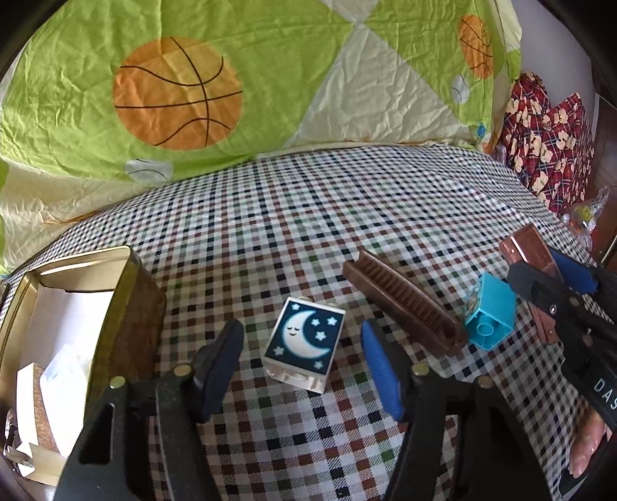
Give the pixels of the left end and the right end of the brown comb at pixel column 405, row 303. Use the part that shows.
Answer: column 349, row 256 and column 458, row 352
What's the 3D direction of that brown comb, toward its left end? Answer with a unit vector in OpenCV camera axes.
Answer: x=-0.60, y=-0.54, z=0.59
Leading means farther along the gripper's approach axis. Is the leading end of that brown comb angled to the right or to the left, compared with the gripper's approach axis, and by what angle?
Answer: 39 degrees to the left
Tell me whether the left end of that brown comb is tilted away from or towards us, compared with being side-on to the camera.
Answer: Away from us
